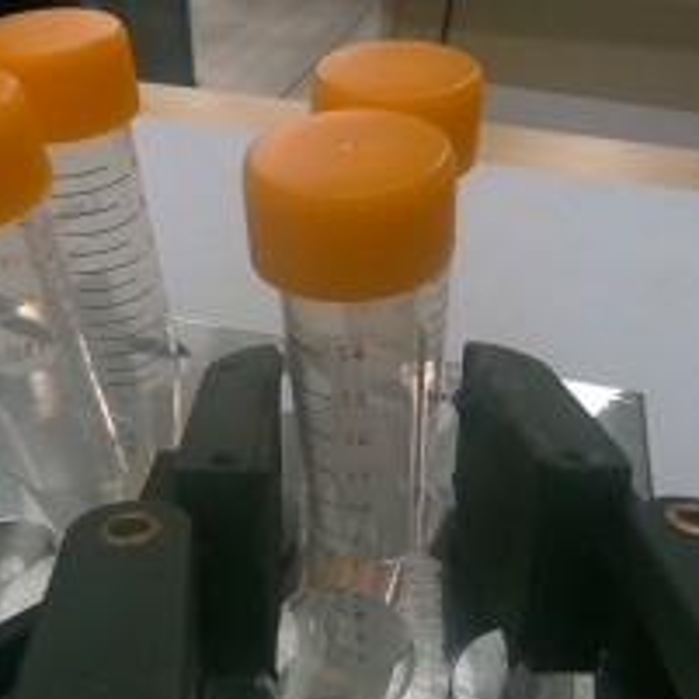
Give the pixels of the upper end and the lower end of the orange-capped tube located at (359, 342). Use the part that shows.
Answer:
(348, 114) and (369, 558)
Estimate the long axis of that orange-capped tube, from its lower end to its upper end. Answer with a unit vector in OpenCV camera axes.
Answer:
[-0.05, -0.75, -0.66]
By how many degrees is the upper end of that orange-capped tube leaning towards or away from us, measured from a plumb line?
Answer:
Towards by 4°.
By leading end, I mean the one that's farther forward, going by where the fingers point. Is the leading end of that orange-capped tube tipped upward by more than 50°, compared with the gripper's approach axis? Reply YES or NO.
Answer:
NO
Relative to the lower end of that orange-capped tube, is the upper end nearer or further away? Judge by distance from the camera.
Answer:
Nearer.
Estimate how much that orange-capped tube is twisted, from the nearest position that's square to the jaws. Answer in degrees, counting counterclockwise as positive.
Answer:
6
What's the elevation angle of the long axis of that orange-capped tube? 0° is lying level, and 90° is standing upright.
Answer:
84°.
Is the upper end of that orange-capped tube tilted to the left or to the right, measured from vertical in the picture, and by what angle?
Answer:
Left by 3°.
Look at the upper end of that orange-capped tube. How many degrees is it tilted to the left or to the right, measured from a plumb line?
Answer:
Left by 5°.
